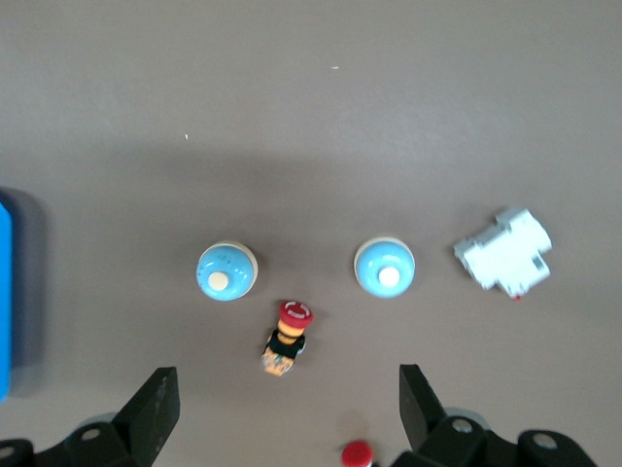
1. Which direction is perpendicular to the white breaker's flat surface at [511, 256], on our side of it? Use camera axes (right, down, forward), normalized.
x=-0.08, y=0.15, z=-0.99
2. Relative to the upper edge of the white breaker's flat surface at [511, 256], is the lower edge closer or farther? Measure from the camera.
Farther
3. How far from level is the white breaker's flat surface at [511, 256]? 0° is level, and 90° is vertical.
3 degrees
